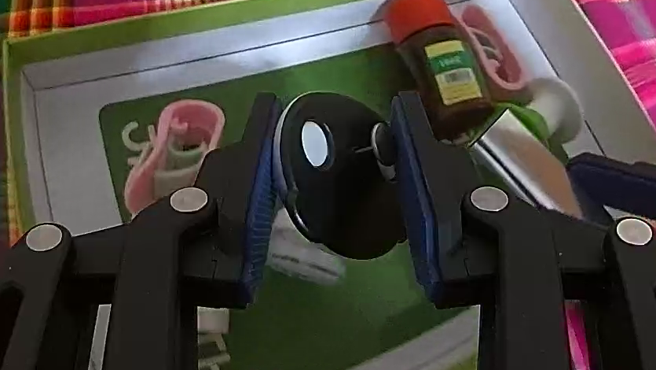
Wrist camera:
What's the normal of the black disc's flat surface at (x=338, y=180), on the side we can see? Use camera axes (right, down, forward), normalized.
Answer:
[0.57, -0.04, -0.82]
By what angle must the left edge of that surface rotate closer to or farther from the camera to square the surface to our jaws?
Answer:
Turn it farther from the camera by 35°
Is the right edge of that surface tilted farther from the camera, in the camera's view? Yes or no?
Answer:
Yes
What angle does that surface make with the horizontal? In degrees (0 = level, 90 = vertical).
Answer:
25°
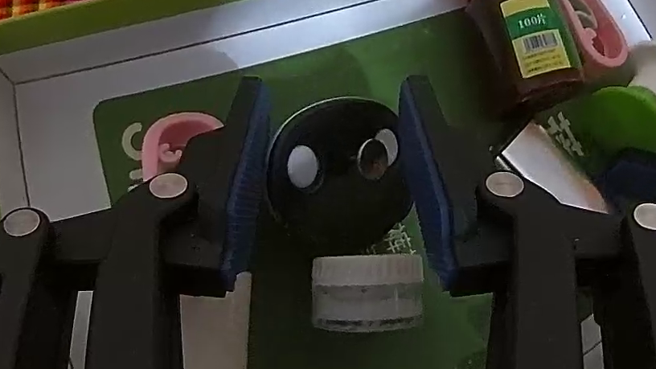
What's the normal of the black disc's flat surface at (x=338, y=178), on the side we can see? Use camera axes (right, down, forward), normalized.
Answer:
[0.21, 0.11, -0.97]
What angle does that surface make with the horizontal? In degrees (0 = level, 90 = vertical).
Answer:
17°
